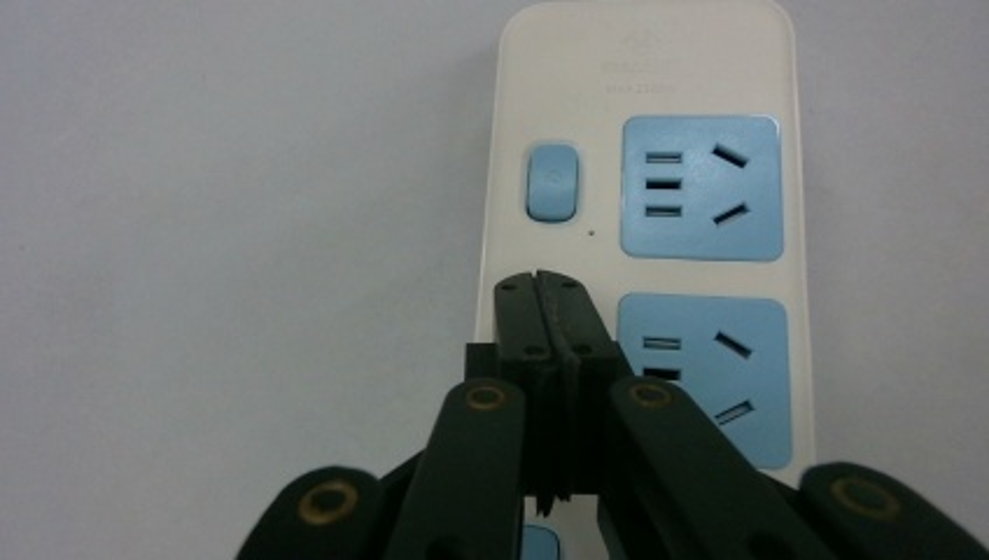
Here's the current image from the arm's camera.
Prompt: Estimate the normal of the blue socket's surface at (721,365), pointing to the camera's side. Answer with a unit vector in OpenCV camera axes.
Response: (-0.15, -0.22, -0.96)

